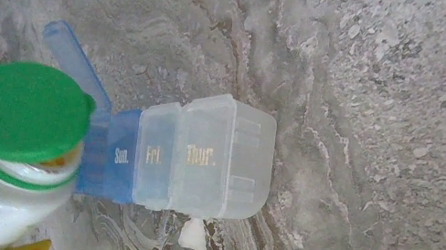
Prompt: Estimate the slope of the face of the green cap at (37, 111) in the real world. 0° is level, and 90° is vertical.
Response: 55 degrees

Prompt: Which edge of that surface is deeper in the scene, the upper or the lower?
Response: Upper

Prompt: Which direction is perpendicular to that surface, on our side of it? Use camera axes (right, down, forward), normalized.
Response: x=0.08, y=-0.51, z=-0.85

